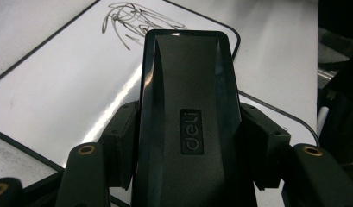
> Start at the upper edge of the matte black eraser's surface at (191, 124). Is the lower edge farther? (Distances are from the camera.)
No
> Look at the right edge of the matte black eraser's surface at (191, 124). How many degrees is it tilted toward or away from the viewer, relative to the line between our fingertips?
4 degrees away from the viewer
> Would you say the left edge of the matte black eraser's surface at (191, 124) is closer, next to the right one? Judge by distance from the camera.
Yes
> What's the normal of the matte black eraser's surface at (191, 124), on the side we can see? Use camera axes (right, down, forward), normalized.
x=0.10, y=-0.43, z=-0.90
